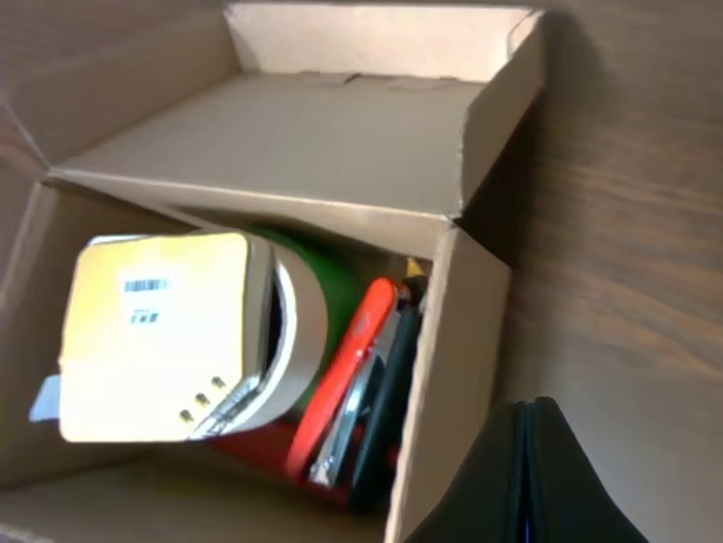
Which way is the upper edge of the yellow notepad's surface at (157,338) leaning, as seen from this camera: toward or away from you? Away.
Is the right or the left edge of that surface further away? Left.
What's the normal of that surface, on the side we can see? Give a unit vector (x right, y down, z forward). (-0.42, -0.19, -0.89)
